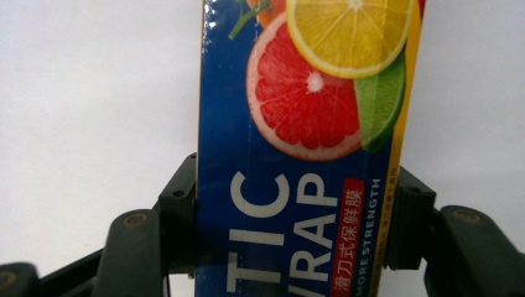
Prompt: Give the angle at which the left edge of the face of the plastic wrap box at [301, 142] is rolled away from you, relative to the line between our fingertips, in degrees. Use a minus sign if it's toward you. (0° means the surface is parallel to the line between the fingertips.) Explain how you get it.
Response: Normal (right, down, forward): x=-0.09, y=0.19, z=-0.98
Line between the fingertips: x=1.00, y=0.01, z=0.01
Result: 6

